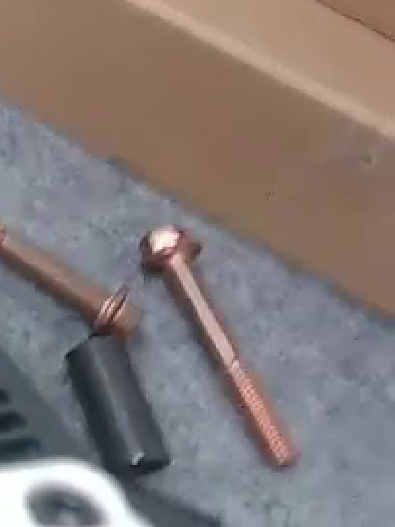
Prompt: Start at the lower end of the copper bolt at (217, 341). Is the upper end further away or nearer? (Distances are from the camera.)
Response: Further away.

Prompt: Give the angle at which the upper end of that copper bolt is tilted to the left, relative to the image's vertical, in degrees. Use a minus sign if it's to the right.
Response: 30

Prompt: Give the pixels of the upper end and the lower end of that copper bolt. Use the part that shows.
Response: (153, 230) and (287, 465)

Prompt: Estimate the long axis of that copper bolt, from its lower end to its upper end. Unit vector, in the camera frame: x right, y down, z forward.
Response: [-0.44, -0.86, 0.25]

